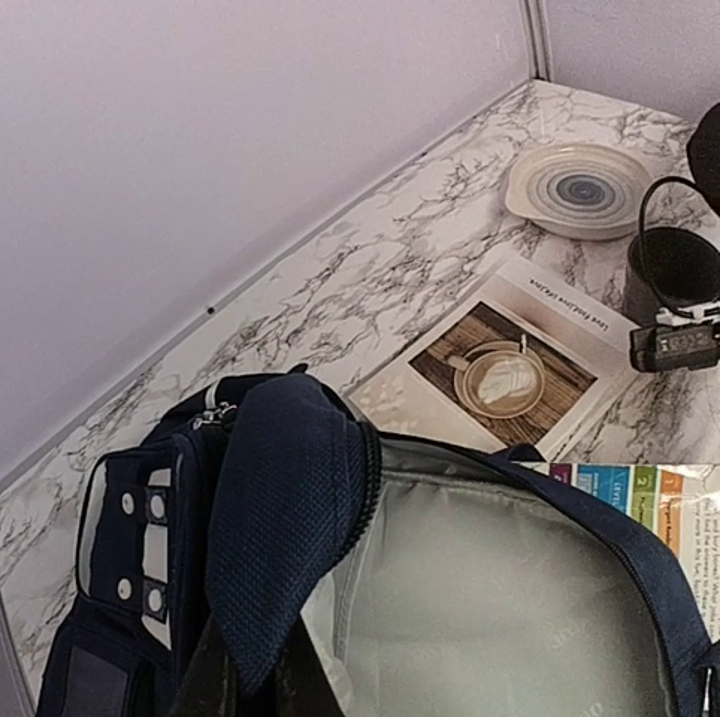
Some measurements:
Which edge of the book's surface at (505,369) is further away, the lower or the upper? upper
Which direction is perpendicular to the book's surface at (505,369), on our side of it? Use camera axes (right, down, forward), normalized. (-0.27, -0.60, -0.75)
